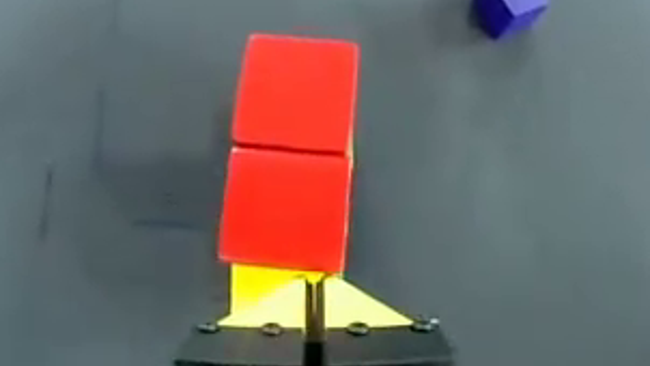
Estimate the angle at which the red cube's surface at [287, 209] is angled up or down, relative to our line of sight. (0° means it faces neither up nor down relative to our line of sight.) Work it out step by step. Normal (right, down, forward): (0.03, -0.16, -0.99)
Result: up by 6°
